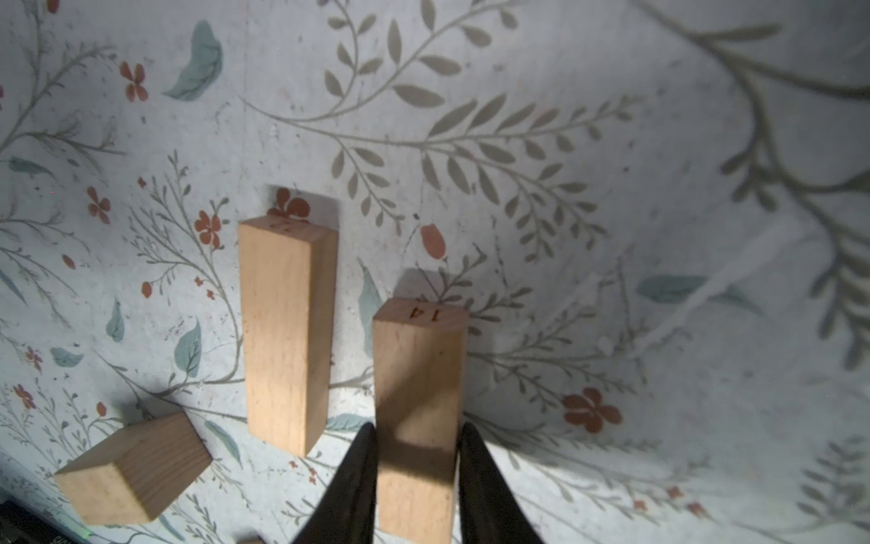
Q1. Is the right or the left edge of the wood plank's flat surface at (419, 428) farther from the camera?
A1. left

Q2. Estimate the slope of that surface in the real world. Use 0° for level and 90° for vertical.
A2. 4°

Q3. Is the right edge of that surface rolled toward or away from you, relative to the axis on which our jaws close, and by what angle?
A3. 14° toward

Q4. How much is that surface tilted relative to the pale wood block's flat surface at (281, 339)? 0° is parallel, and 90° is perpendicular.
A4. 4°

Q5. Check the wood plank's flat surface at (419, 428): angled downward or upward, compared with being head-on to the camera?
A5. down

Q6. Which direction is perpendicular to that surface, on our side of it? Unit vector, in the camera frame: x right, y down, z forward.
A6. x=-0.18, y=0.31, z=-0.93

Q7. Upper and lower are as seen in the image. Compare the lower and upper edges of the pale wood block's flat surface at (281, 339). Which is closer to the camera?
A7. upper

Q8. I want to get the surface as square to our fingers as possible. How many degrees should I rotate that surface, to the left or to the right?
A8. turn it 18° right

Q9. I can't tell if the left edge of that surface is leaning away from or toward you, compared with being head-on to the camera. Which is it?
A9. away

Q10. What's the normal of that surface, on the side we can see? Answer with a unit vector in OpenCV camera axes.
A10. x=-0.26, y=0.30, z=-0.92

